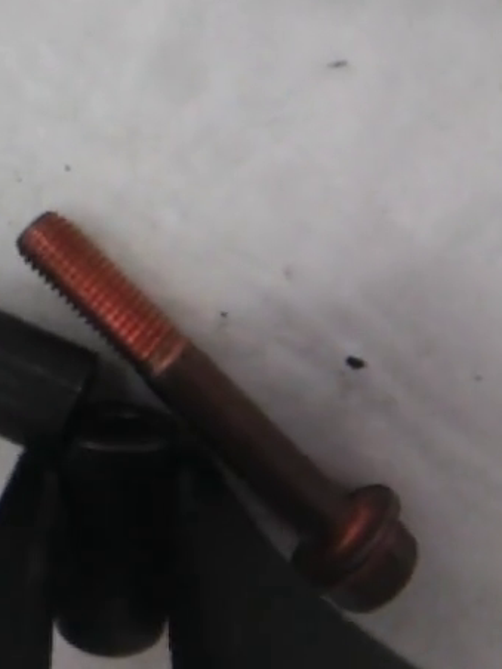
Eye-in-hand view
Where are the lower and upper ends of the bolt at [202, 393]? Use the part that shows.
[400, 591] and [33, 222]
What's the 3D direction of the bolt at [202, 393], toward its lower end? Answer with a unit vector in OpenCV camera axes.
[0.68, 0.70, 0.20]
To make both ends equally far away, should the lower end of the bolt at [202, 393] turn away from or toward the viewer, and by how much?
Turn it toward the viewer by 14°
